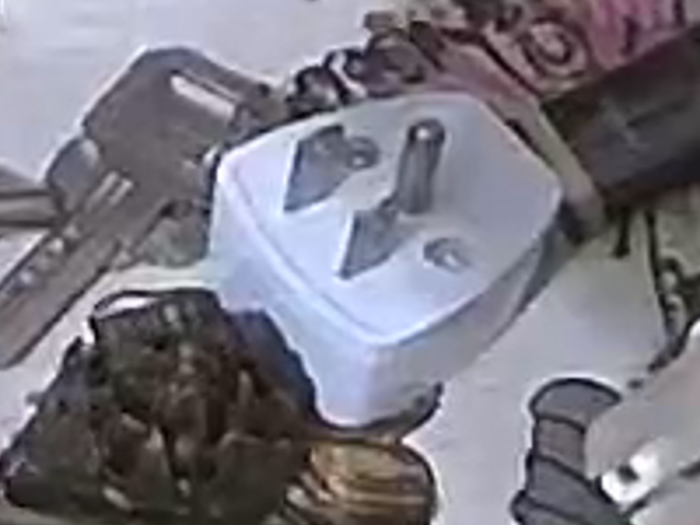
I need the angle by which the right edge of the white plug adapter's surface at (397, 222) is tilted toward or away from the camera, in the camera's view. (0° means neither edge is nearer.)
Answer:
Away by 8°
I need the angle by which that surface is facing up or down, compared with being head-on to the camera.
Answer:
Up by 31°
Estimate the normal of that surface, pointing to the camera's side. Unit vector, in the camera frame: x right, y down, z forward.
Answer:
x=0.11, y=-0.49, z=-0.86
